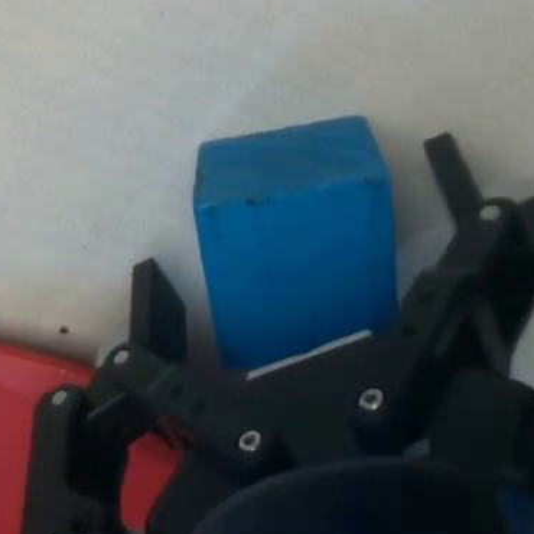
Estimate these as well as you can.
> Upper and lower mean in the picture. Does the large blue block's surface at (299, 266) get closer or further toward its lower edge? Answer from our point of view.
Further
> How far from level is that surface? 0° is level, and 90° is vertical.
0°
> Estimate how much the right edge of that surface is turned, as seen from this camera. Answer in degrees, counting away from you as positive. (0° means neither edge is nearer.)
5
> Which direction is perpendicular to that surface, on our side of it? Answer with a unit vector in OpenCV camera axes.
[0.04, 0.43, -0.90]
